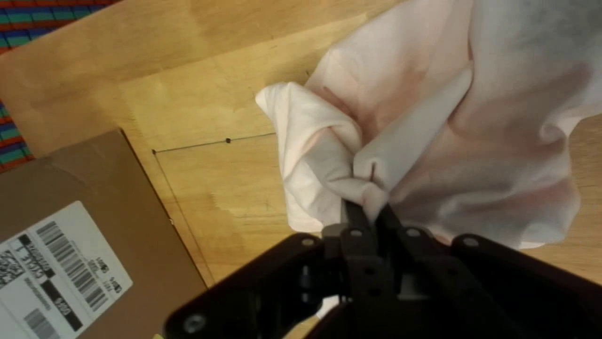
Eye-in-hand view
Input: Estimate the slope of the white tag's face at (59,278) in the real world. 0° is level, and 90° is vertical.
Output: 86°
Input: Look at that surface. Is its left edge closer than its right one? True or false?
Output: True
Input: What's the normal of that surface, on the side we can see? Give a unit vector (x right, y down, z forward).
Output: x=0.86, y=-0.24, z=-0.45
